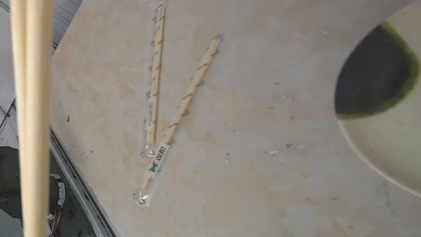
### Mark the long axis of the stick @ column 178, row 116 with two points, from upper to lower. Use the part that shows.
column 218, row 35 and column 142, row 191

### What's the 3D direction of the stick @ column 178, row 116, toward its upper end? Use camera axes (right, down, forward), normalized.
(0.43, -0.90, 0.05)

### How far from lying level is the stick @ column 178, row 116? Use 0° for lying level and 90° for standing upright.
1 degree

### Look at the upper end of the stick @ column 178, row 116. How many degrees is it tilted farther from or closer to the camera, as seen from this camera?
Farther by 1 degree

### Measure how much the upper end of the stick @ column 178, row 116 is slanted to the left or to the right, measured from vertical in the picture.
Right by 26 degrees

